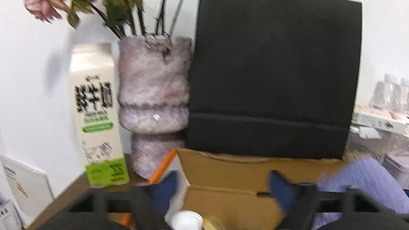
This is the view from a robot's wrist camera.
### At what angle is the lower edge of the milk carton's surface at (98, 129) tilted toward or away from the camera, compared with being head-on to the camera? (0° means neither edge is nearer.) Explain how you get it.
Normal (right, down, forward): [0.48, 0.24, -0.84]
Result: away from the camera by 17 degrees

